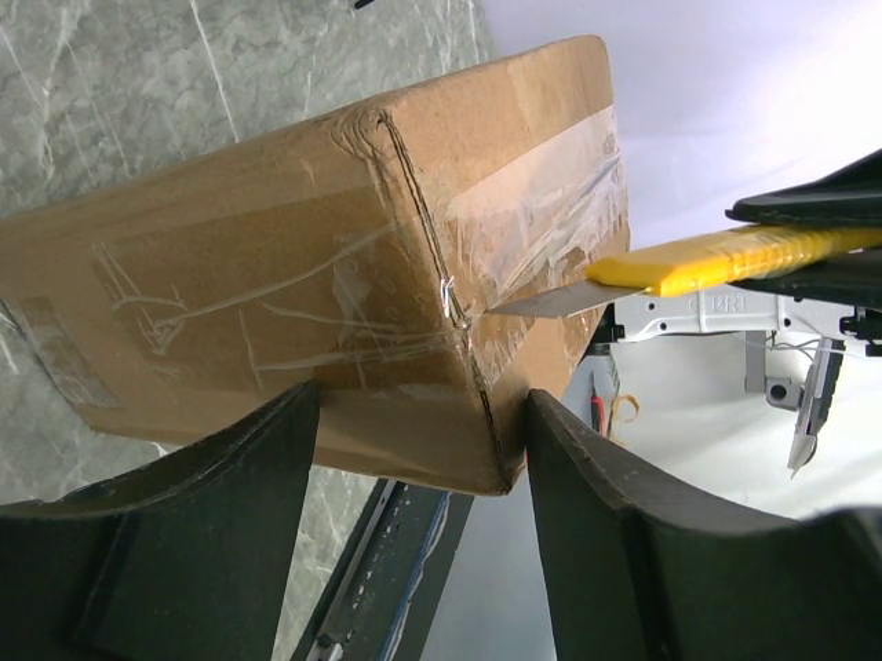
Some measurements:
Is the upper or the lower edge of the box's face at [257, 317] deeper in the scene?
The lower edge
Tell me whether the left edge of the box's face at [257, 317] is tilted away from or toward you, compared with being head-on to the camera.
Away from me
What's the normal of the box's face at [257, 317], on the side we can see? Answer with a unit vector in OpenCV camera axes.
x=-0.46, y=0.49, z=-0.74
